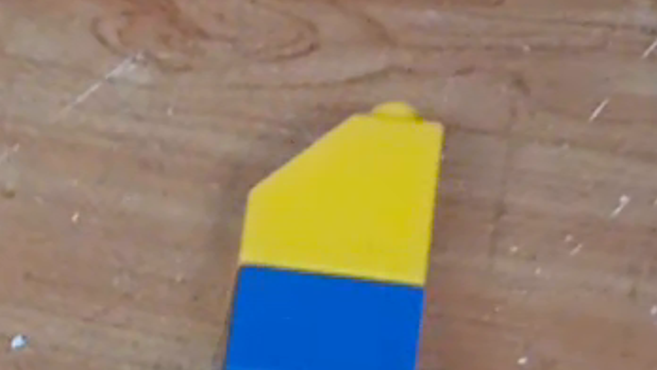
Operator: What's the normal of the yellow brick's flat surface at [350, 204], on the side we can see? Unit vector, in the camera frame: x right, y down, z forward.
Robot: (0.16, -0.53, -0.83)
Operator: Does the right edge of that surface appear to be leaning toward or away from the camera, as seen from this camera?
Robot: Away
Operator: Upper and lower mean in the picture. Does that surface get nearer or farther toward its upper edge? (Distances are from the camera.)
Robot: Farther
